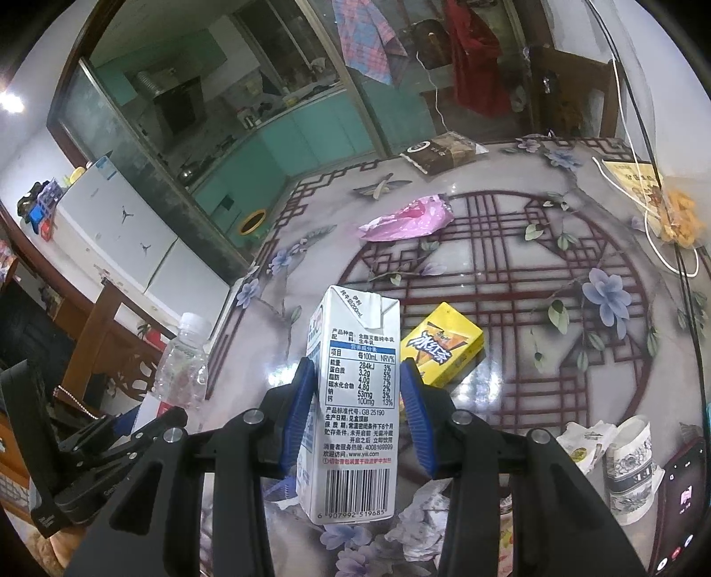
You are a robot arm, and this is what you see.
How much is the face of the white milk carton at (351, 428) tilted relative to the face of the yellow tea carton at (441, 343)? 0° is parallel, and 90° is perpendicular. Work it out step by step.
Normal (right, down, forward): [0.31, -0.41, -0.86]
Other normal: [-0.42, -0.58, -0.70]
Result: 45 degrees

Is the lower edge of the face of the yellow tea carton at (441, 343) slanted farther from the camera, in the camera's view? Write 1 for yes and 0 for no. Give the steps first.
Normal (right, down, forward): [-0.42, -0.58, -0.70]
Result: 0

